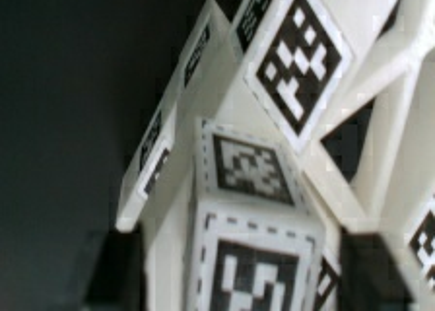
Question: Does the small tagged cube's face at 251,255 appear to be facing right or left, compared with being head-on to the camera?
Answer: Right

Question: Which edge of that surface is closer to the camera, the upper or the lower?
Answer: The upper edge

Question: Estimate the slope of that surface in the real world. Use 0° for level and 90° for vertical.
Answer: 1 deg

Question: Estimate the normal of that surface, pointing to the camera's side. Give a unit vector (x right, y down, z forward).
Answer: (0.09, 0.44, -0.90)

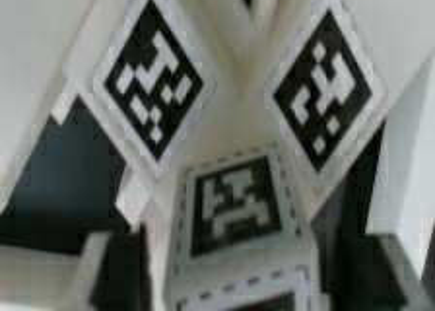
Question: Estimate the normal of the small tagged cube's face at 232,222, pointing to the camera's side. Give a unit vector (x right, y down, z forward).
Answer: (-0.17, -0.88, -0.44)

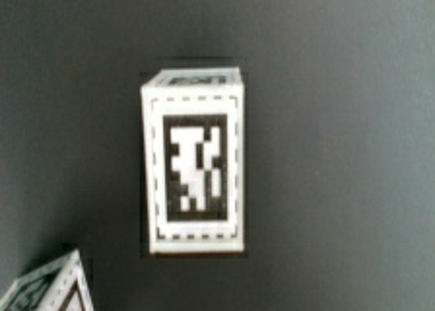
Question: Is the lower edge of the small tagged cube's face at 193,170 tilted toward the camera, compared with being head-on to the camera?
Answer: Nope

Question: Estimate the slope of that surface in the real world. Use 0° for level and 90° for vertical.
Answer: 0 deg

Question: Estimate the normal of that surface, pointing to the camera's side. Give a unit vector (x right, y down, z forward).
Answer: (-0.02, 0.24, -0.97)

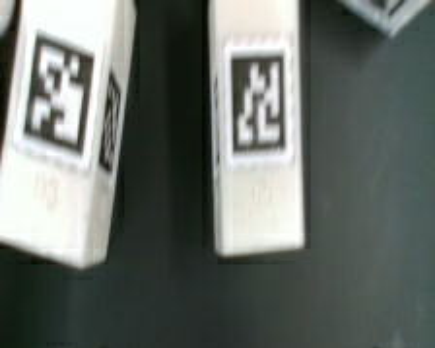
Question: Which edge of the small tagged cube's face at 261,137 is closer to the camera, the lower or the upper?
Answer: The lower edge

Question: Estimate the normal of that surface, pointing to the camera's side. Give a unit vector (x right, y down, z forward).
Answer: (0.06, -0.12, -0.99)

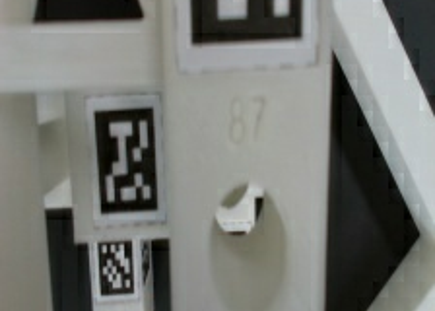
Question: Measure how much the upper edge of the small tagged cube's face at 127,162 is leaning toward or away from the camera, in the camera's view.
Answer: Toward the camera by 9 deg

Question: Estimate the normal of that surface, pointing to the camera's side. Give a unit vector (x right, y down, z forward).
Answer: (-0.03, 0.13, -0.99)

